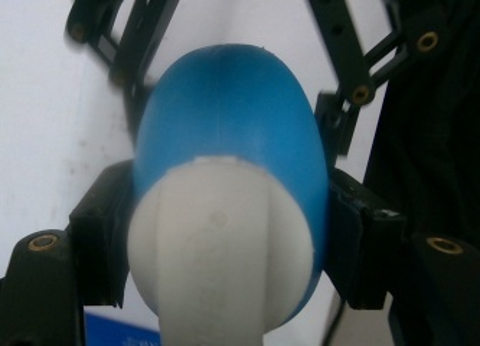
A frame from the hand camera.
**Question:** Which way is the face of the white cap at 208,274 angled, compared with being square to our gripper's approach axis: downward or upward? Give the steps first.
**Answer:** Normal (right, down, forward): x=0.06, y=0.04, z=-1.00
Fingers: x=-0.15, y=-0.30, z=0.94
Result: Up

